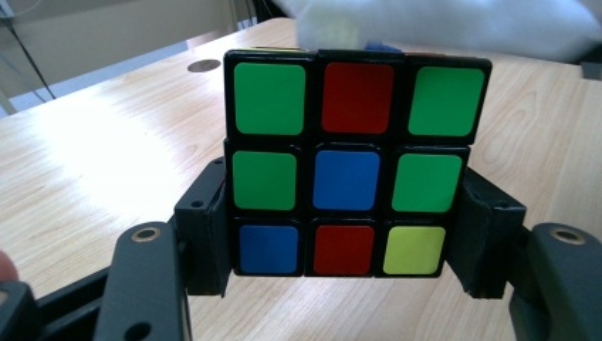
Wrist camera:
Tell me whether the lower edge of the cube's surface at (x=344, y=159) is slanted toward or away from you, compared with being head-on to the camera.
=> away
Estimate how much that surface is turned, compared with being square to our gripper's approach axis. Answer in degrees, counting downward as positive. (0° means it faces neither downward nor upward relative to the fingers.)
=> 1
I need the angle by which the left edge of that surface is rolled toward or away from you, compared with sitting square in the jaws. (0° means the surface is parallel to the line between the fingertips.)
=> away by 2 deg
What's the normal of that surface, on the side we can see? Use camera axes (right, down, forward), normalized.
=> (-0.03, 0.31, -0.95)
